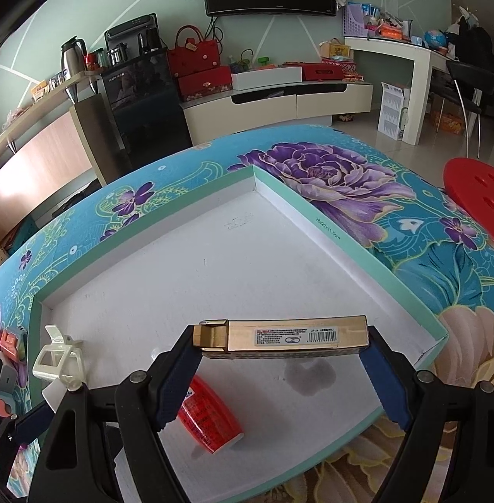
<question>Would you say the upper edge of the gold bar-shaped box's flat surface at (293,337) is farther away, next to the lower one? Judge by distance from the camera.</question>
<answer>Yes</answer>
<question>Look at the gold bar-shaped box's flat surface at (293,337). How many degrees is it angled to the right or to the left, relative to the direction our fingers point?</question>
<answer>2 deg left</answer>
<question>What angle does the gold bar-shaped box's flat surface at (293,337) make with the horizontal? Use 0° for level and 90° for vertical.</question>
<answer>9 deg</answer>
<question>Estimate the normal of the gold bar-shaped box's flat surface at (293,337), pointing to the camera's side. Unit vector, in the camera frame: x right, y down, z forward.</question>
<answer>[-0.14, -0.52, -0.84]</answer>
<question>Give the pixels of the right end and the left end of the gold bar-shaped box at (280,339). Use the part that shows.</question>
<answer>(368,333) and (193,338)</answer>
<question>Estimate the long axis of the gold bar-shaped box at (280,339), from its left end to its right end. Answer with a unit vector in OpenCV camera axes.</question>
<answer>[0.99, -0.04, -0.15]</answer>
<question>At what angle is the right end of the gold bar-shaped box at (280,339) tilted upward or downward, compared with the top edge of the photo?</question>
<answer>2 deg up</answer>
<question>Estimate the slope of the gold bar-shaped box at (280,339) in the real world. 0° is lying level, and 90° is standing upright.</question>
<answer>3 deg</answer>
